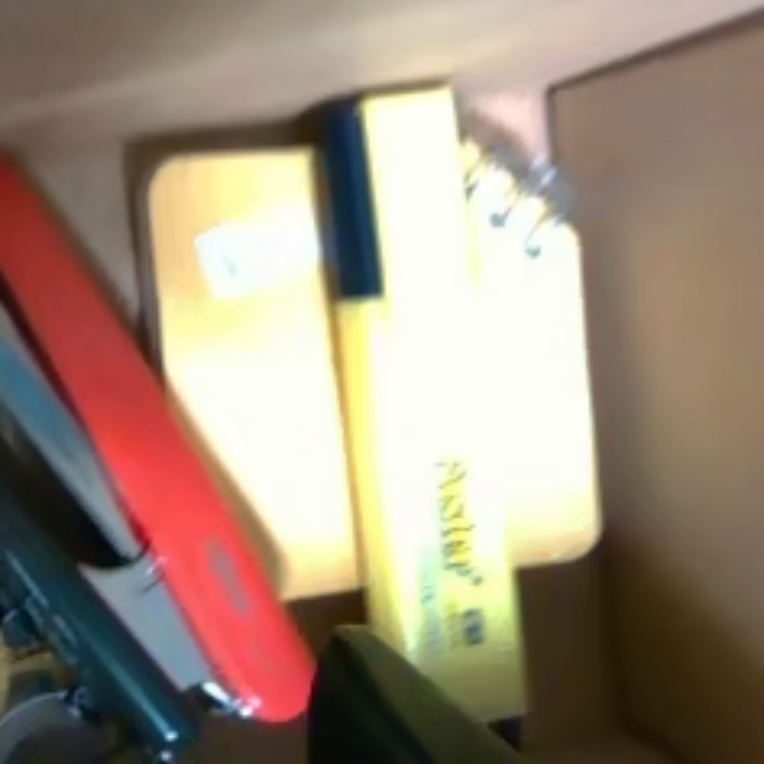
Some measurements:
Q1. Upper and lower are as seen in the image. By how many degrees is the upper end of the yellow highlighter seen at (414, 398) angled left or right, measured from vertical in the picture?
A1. 8° left.

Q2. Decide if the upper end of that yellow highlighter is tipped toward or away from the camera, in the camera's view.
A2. Toward the camera.

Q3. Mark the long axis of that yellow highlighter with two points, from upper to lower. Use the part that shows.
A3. (372, 95) and (457, 720)

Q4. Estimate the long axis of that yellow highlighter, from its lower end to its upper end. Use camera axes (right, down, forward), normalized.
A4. x=-0.12, y=-0.98, z=-0.15

